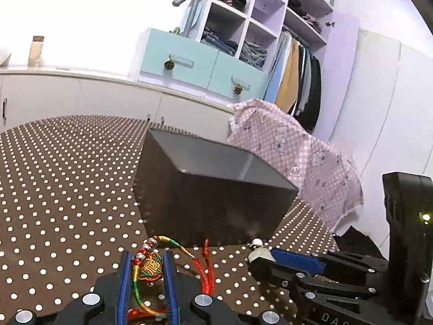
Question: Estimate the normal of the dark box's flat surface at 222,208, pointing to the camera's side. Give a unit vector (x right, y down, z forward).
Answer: x=0.48, y=0.44, z=-0.76

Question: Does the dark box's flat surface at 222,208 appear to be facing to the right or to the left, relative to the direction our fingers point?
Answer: to the right

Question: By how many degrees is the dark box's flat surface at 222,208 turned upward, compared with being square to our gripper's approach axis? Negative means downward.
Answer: -21

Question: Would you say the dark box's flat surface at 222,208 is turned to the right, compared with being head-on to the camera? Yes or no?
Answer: yes

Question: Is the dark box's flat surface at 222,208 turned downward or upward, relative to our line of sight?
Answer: downward

